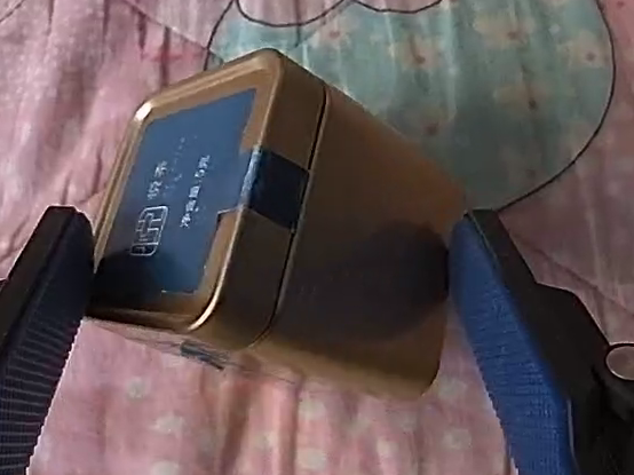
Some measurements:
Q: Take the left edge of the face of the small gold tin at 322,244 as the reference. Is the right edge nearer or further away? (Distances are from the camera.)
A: Further away
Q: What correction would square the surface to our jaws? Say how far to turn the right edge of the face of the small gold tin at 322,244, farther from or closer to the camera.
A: Turn it closer to the camera by 37°
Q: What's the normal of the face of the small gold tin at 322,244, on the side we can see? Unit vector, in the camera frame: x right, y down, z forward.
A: [0.66, -0.05, -0.75]
